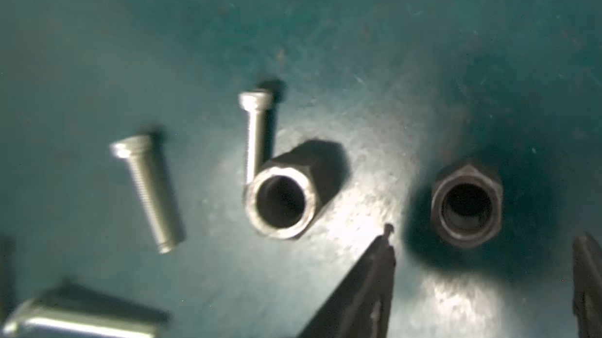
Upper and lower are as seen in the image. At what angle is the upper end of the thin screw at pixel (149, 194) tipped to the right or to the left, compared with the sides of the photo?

to the left by 20 deg

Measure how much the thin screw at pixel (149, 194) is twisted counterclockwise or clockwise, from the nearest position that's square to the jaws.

counterclockwise by 16 deg

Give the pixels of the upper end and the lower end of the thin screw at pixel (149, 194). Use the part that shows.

(129, 137) and (170, 251)

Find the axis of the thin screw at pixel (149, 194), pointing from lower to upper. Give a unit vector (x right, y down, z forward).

[-0.34, -0.92, -0.19]

